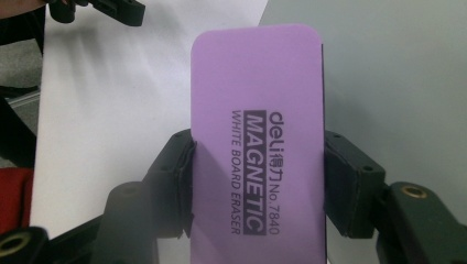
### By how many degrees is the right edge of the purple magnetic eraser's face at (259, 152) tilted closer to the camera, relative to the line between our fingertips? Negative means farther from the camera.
8

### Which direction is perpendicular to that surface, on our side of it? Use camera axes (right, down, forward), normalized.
(-0.14, -0.04, -0.99)

